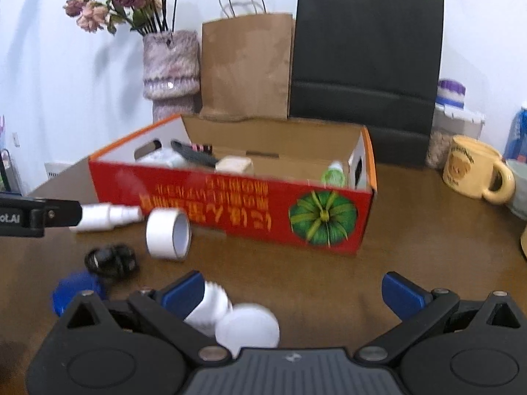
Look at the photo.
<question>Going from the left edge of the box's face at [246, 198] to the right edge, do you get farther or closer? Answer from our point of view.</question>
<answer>Closer.</answer>
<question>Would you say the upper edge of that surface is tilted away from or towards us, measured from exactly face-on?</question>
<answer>Towards us.</answer>
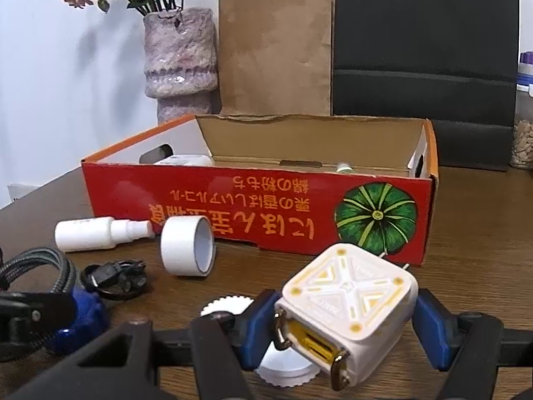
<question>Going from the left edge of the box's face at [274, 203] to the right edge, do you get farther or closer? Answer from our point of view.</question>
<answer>Closer.</answer>
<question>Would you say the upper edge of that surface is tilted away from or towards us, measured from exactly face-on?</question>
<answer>Towards us.</answer>
